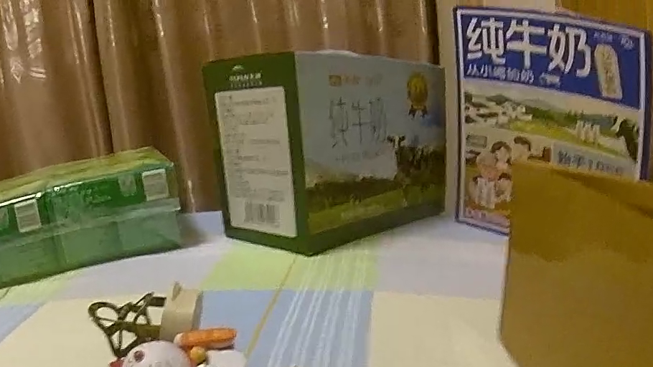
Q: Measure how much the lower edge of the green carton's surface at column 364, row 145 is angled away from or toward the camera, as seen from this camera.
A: away by 5°
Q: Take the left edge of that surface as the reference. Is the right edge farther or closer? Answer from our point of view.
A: farther
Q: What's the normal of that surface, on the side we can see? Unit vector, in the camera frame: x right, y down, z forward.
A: [0.77, 0.09, -0.64]
